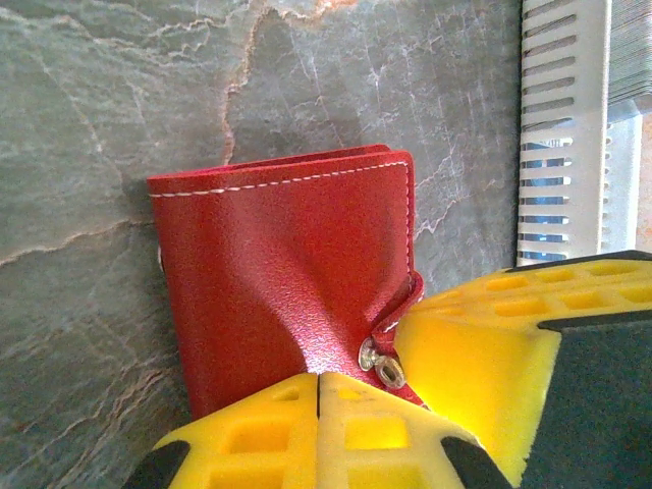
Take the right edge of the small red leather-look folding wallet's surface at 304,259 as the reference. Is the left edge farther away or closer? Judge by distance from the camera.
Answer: closer
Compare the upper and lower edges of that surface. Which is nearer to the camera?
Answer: upper
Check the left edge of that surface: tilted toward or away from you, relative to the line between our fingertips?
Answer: toward
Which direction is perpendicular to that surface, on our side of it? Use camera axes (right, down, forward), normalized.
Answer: [0.69, 0.12, -0.72]
